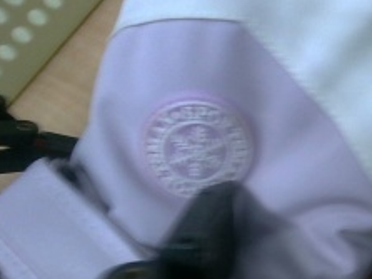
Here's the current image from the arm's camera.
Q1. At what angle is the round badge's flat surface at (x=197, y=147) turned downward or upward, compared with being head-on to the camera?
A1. 6 degrees downward

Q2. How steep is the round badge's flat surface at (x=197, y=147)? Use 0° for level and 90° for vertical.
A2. 38 degrees

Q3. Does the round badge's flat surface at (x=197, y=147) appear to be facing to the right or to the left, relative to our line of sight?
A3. to the left

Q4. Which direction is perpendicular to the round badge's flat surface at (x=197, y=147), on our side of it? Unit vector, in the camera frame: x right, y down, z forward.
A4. (-0.37, 0.07, -0.92)

